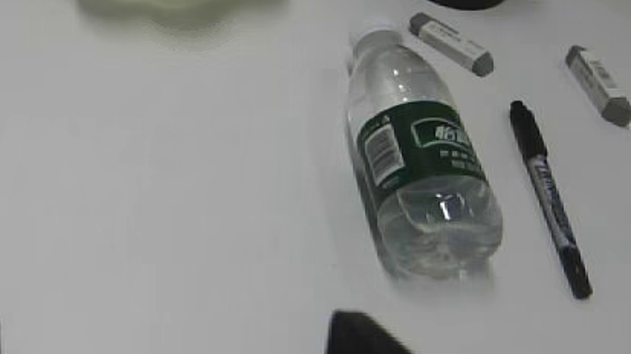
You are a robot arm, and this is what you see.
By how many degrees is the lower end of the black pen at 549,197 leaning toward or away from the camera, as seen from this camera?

35° toward.

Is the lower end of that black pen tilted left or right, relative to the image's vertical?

Right.

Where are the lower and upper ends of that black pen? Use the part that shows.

585,298 and 515,101

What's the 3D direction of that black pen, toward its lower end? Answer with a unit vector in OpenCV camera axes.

[0.08, 0.78, -0.62]

